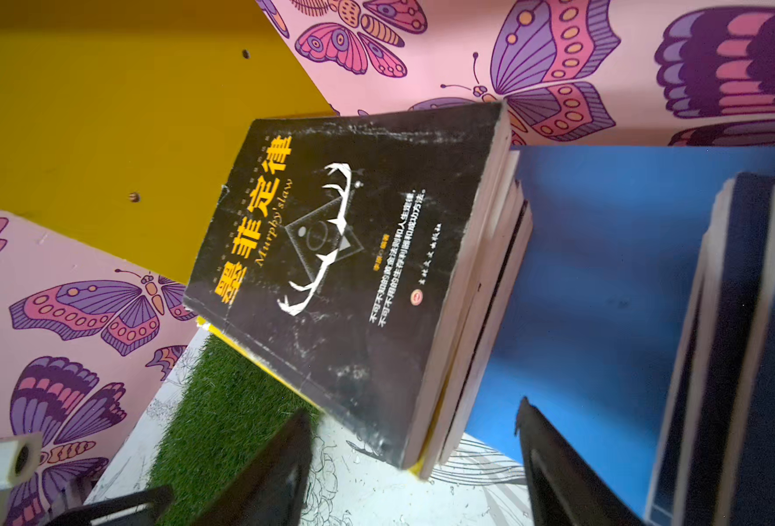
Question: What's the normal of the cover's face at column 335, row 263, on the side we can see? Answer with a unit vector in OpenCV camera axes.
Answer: x=-0.55, y=-0.22, z=-0.81

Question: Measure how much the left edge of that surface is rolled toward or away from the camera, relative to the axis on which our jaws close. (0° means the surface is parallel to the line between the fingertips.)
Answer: away by 29°

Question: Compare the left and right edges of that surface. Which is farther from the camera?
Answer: left

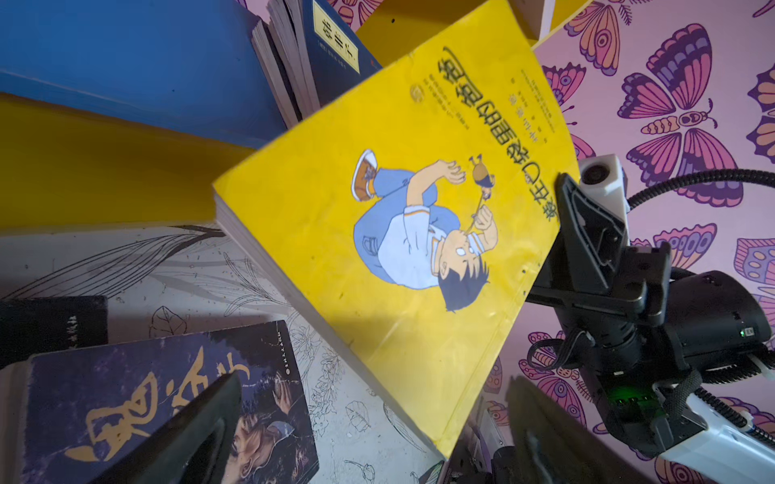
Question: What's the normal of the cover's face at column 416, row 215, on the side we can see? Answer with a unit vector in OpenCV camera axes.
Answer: x=0.49, y=-0.09, z=-0.87

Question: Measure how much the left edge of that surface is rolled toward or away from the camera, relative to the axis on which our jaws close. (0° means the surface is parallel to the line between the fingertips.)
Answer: toward by 26°

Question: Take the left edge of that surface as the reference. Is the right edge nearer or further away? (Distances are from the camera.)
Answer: further away

